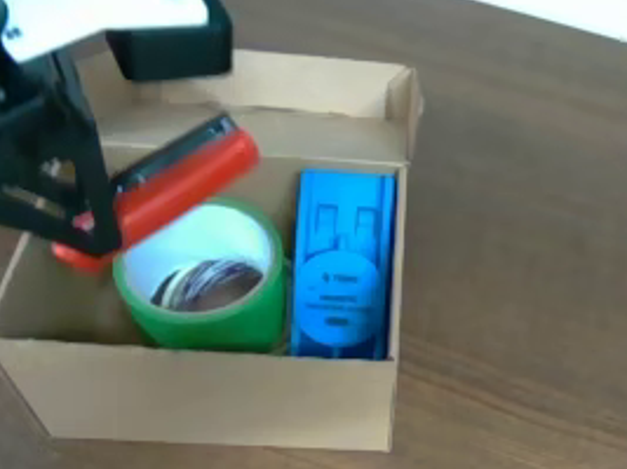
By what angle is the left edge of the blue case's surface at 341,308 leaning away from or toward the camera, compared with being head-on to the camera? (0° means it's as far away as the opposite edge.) 3° away
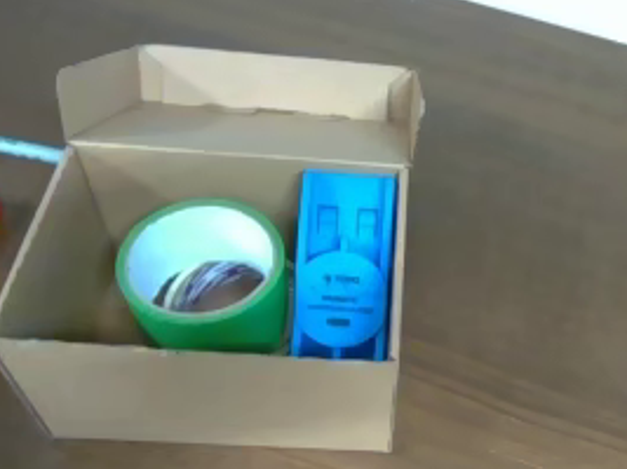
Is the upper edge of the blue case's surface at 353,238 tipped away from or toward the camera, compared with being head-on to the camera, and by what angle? 18° away
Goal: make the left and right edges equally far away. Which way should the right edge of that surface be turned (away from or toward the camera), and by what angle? turn it 2° away from the camera
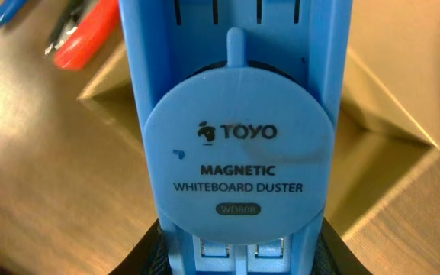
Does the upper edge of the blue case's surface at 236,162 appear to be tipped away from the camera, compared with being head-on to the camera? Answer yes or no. no
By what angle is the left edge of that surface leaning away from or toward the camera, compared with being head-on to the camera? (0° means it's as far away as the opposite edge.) 3° away
